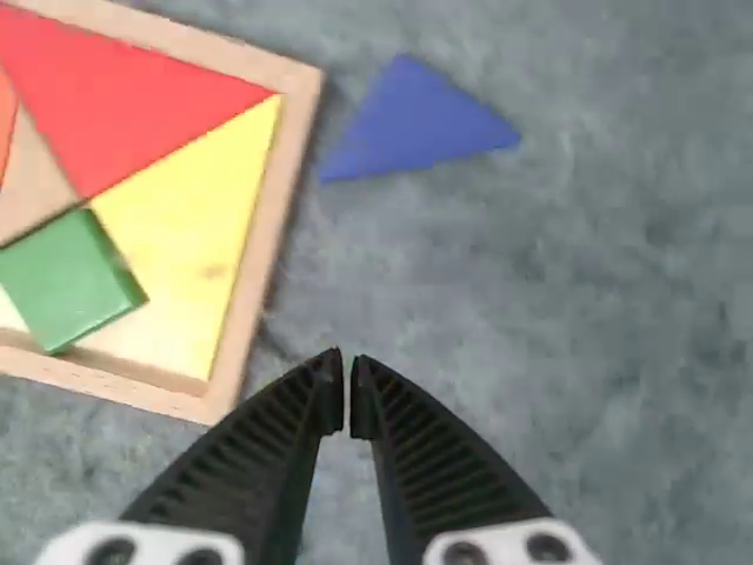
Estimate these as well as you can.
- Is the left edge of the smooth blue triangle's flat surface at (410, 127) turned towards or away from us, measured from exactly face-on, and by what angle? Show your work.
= Normal (right, down, forward): x=-0.01, y=0.14, z=-0.99
Result: Towards us by 3 deg.
